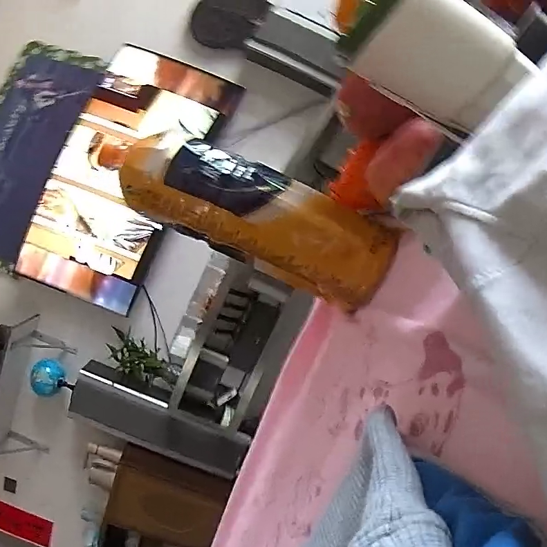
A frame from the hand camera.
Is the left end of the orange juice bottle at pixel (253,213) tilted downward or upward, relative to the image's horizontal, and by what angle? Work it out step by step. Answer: Ends: left (122,158); right (383,277)
Result: 24° upward
